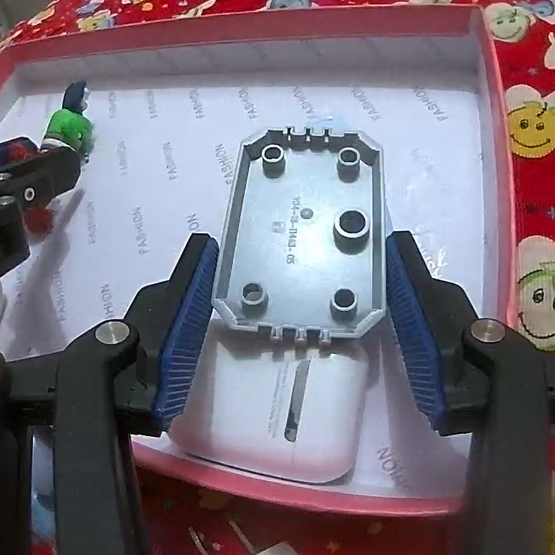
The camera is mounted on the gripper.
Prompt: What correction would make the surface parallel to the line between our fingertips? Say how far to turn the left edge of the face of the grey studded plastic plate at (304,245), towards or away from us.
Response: Turn it towards us by 5°.

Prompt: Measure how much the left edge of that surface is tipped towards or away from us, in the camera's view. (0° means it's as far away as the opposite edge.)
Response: Away from us by 5°.

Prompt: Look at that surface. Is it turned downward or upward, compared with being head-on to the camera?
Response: Upward.

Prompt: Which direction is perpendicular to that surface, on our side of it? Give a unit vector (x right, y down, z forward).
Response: x=-0.13, y=-0.35, z=-0.93

